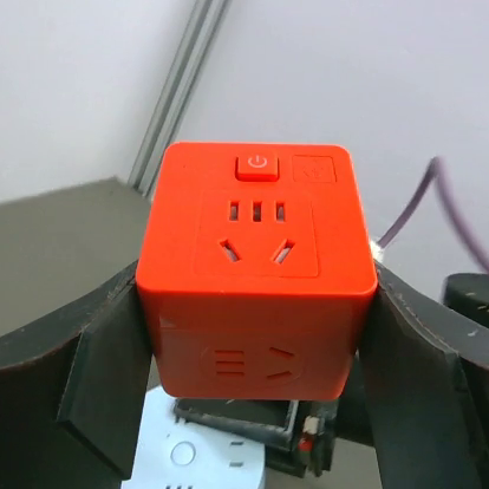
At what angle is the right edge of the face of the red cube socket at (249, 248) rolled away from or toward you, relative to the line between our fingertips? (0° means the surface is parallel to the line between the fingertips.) 0°
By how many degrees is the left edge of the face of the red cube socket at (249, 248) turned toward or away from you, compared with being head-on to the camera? away from me by 1°
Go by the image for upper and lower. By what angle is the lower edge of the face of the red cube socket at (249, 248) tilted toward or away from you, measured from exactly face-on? toward me by 34°
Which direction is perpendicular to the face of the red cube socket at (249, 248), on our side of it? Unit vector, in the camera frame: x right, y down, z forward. (-0.03, -0.57, -0.82)
